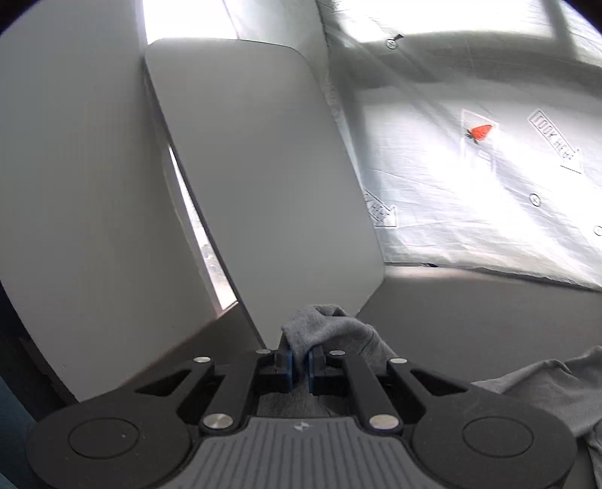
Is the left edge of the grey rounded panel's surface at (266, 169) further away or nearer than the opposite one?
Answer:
Nearer
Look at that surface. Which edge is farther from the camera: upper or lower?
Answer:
Upper
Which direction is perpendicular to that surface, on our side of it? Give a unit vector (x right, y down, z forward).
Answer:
[0.68, -0.15, -0.72]
